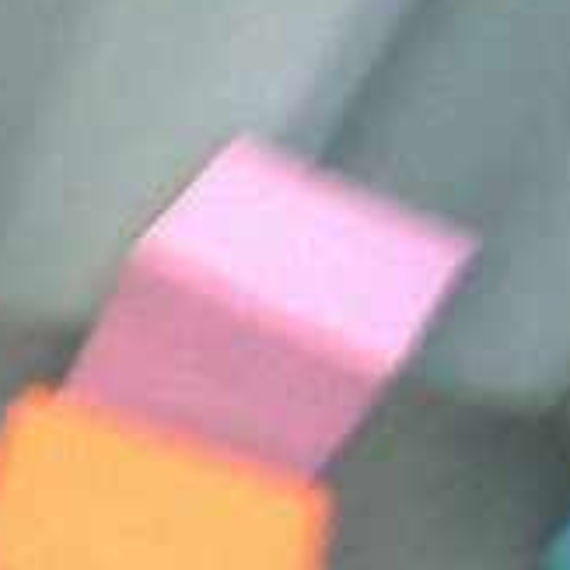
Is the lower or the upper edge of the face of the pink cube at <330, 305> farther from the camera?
The upper edge
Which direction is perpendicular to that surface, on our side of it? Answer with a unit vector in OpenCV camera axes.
(0.40, -0.74, -0.54)
